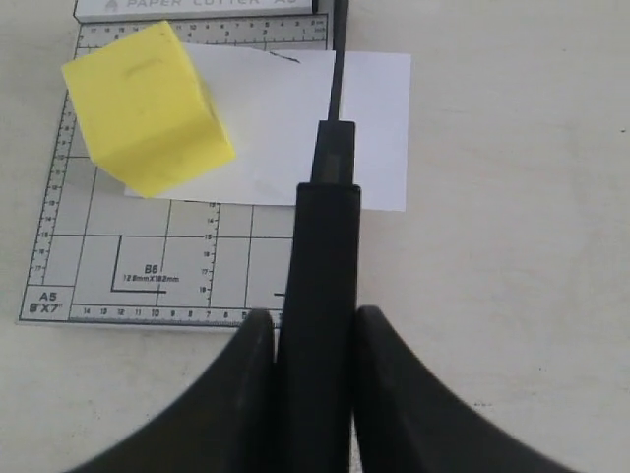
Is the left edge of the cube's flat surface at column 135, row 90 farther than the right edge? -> Yes
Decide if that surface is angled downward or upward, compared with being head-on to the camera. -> Up
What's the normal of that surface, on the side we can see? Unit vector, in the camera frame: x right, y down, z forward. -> [-0.11, -0.22, -0.97]
